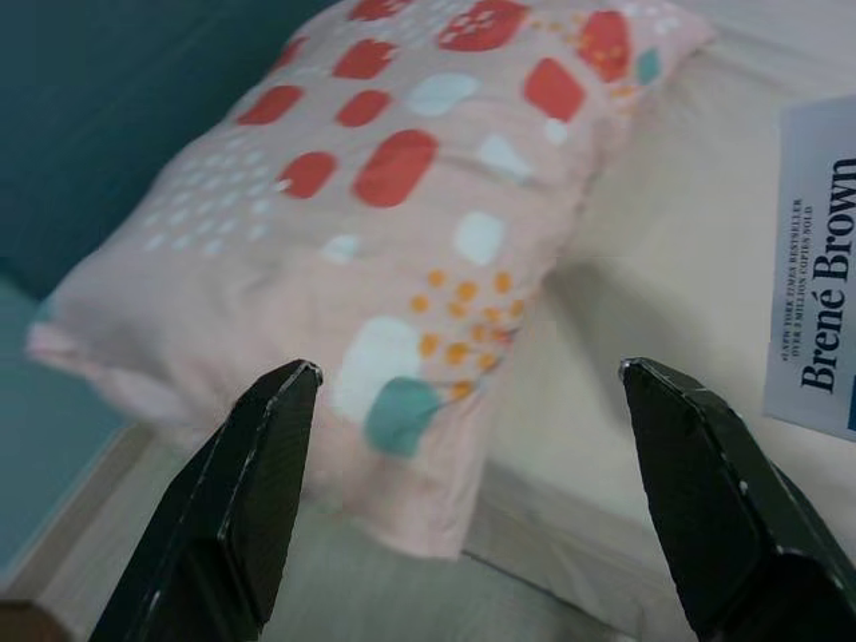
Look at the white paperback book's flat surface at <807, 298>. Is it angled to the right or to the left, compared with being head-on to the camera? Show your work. Normal (right, down, forward): x=-0.88, y=0.22, z=-0.43
Result: Left
